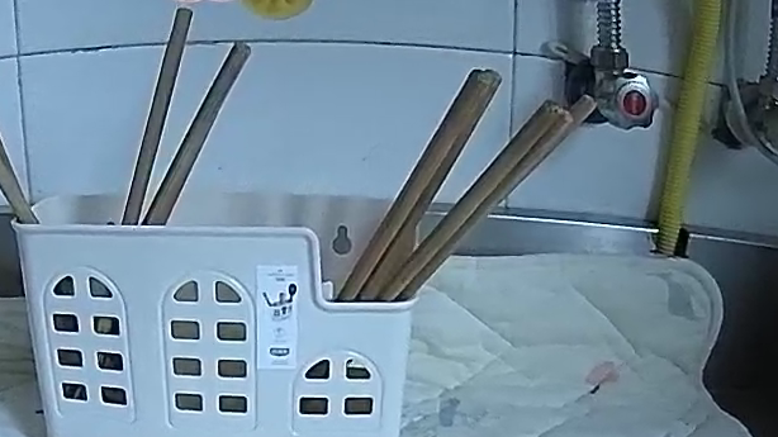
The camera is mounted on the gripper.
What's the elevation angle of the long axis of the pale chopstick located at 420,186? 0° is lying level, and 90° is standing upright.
57°
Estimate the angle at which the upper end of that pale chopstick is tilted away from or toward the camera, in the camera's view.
33° toward
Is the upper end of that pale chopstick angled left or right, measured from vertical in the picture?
right
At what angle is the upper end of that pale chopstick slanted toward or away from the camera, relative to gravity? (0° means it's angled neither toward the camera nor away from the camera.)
23° toward
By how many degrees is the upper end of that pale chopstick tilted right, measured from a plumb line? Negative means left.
26
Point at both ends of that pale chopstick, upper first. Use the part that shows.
491,70 and 348,303
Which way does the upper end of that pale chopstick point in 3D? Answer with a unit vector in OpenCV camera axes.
(0.43, -0.70, -0.57)
